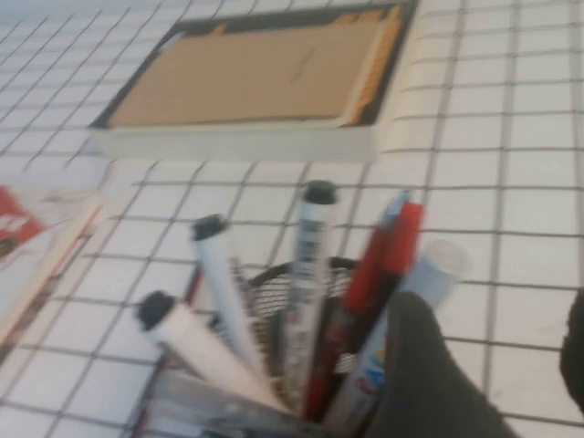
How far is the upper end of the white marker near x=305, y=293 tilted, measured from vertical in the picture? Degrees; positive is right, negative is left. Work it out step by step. Ends: upper x=320, y=180; lower x=290, y=412
Result: 7
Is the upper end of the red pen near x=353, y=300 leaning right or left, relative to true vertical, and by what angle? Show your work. Ends: upper x=404, y=190; lower x=302, y=415
Axis, lower to upper (right, down, forward): [0.28, -0.82, -0.50]
Up: [-0.23, -0.68, -0.69]
Result: Right by 32°
